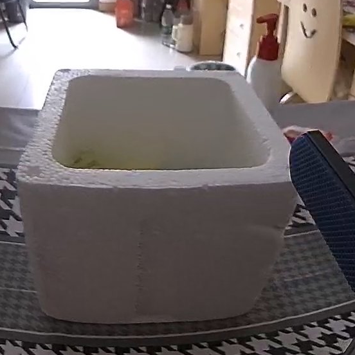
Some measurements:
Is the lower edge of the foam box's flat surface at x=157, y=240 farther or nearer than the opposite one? Farther
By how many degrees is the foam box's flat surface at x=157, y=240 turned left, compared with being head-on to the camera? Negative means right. -3
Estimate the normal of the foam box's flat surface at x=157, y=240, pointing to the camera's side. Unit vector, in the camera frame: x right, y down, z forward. [0.08, 0.63, -0.77]
